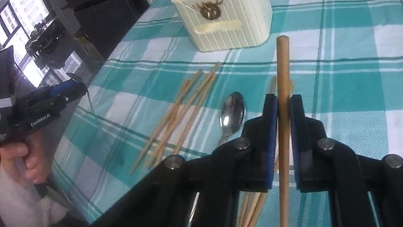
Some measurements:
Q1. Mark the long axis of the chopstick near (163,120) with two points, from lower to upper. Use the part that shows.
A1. (130,173) and (199,68)

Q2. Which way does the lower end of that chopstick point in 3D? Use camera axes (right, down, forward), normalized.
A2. (-0.53, 0.82, -0.22)

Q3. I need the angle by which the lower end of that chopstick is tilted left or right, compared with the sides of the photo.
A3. Left by 33 degrees

